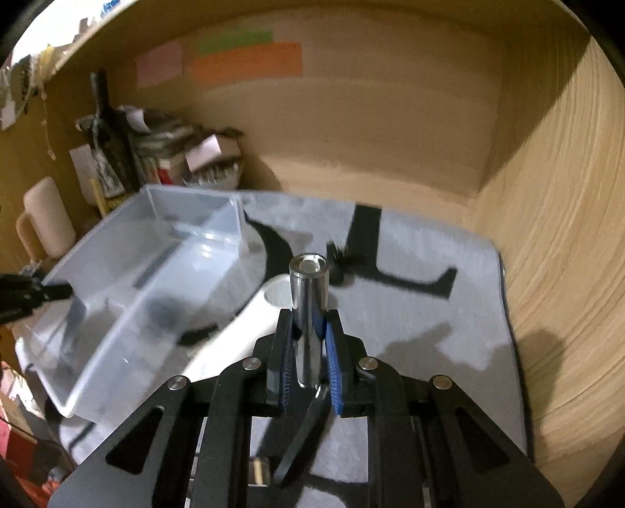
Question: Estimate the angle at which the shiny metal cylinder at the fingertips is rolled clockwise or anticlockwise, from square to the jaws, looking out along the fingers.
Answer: Clockwise by 1°

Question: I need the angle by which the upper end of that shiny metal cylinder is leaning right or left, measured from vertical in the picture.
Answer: Right by 2°

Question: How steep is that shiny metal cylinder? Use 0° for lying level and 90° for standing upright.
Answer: 76°

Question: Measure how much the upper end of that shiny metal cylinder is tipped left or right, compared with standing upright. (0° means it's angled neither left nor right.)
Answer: 0°

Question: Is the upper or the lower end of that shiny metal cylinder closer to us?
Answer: Upper

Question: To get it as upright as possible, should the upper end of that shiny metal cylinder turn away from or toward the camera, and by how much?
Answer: Turn it toward the camera by 14°

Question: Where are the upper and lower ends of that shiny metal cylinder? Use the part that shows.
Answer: (312,253) and (306,388)

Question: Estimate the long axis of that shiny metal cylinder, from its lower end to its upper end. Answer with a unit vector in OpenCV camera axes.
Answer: [0.03, -0.89, -0.46]

